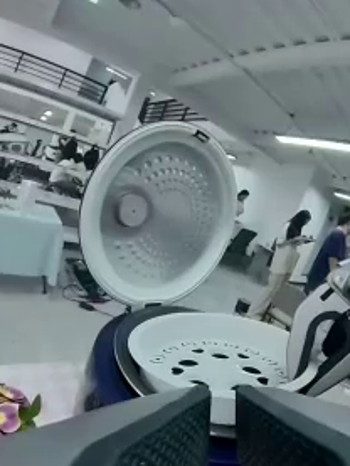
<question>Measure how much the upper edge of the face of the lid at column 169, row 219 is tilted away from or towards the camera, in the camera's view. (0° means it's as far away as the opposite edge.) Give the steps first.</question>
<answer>Normal (right, down, forward): x=0.61, y=0.29, z=-0.73
Result: towards by 18°</answer>
